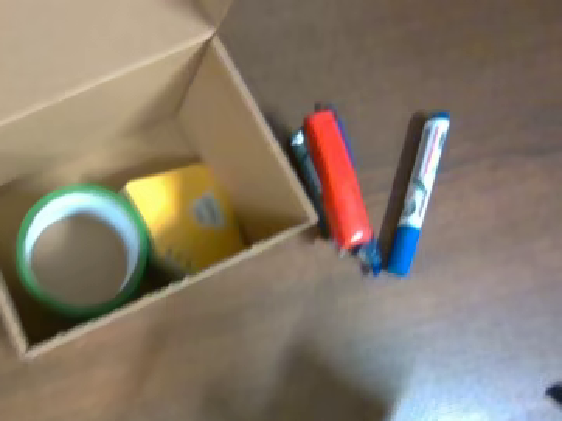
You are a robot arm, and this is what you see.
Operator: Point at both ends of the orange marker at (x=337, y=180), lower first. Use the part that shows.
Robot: (x=355, y=248) and (x=318, y=111)
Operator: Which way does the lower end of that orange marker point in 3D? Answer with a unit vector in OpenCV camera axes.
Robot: (0.27, 0.96, -0.04)
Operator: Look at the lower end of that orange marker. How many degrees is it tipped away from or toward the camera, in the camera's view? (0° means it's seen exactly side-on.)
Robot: Toward by 4 degrees.
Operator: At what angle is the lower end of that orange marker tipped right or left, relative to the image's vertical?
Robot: Right by 15 degrees.
